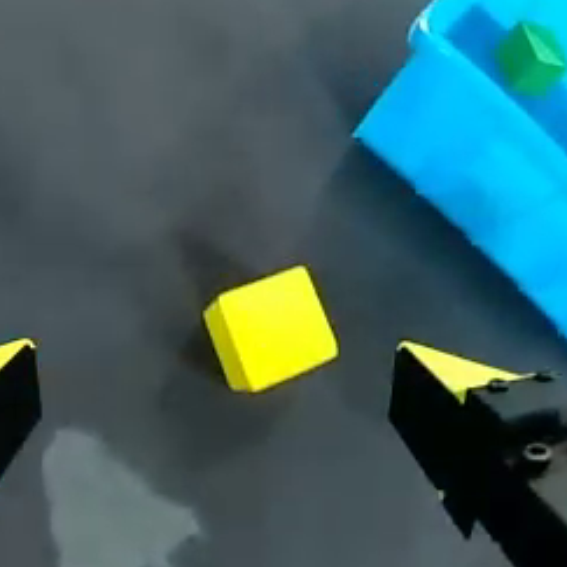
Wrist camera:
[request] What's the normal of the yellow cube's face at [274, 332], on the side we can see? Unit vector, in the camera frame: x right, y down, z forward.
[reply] x=0.30, y=-0.20, z=-0.93
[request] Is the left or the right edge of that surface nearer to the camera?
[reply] Left.
